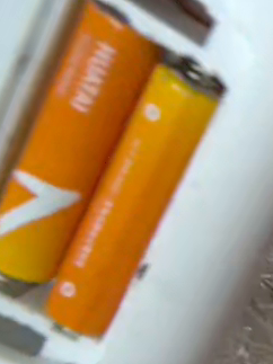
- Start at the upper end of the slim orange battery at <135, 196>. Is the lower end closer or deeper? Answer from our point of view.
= deeper
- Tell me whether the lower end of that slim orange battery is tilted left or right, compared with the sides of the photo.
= left
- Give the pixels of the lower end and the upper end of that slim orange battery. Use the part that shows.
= <71, 331> and <197, 66>
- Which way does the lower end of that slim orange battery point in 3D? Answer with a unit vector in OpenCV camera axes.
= [-0.38, 0.85, 0.37]
